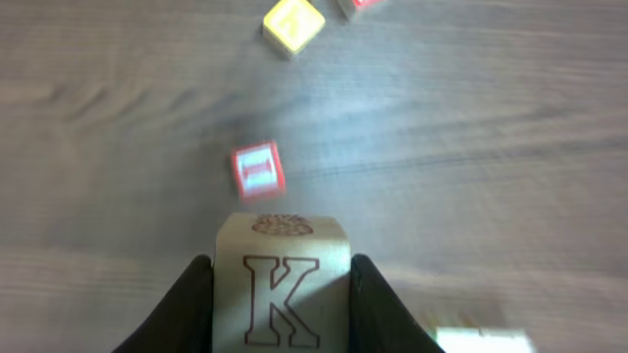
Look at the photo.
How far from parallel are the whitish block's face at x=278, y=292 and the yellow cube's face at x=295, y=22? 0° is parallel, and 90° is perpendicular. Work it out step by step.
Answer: Normal (right, down, forward): [0.12, 0.05, -0.99]
Other normal: [0.08, 0.14, -0.99]
Result: 6°
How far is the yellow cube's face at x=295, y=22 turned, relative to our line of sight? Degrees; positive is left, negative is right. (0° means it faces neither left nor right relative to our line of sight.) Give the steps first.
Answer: Normal (right, down, forward): [0.08, 0.14, -0.99]
Result: -2
